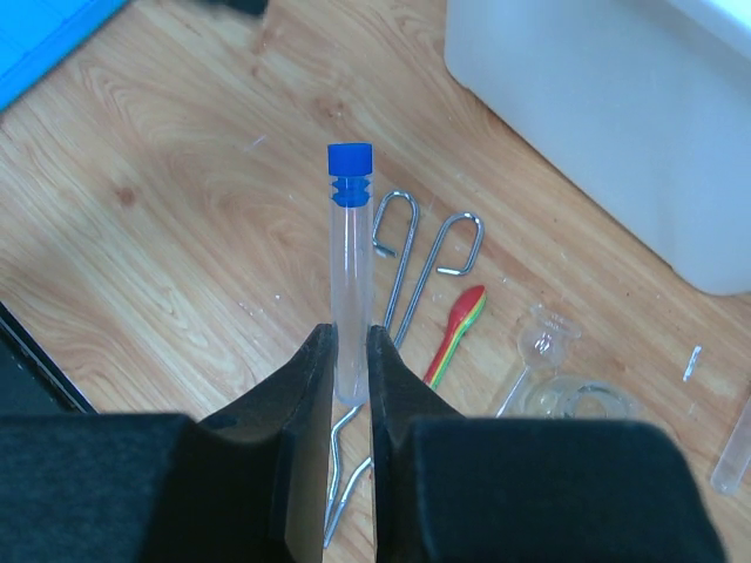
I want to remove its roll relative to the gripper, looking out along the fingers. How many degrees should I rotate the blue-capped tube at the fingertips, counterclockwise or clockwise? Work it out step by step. Ends: upper (351, 143); lower (351, 406)
Axis, lower to upper (right, down, forward): (0.02, -0.95, -0.31)
Fingers: (0.00, -0.77, 0.64)
Result: Turn it counterclockwise by 1 degree.
